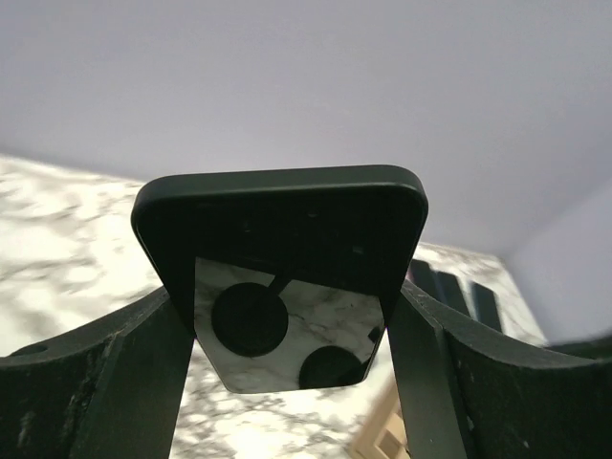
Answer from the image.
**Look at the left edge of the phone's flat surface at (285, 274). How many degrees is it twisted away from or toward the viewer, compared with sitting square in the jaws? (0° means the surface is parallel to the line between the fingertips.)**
toward by 4°

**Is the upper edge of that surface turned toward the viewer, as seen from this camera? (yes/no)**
yes

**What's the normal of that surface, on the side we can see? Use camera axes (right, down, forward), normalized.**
(0.06, 0.72, -0.69)

